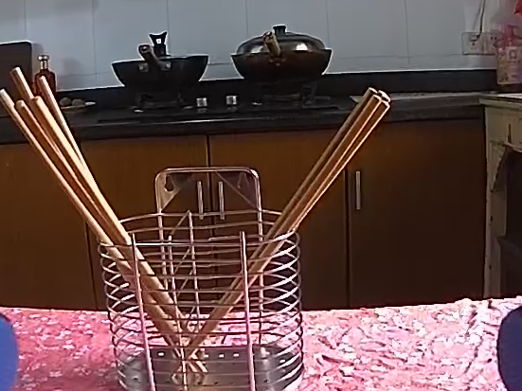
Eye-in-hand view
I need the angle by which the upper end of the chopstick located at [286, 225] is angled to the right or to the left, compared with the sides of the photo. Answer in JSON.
{"direction": "right", "degrees": 37}

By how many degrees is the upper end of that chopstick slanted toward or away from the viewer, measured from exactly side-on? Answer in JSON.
{"direction": "toward", "degrees": 16}

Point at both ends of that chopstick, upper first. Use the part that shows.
[383, 92] and [186, 356]

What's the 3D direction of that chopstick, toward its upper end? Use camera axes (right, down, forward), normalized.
[0.57, -0.79, -0.24]

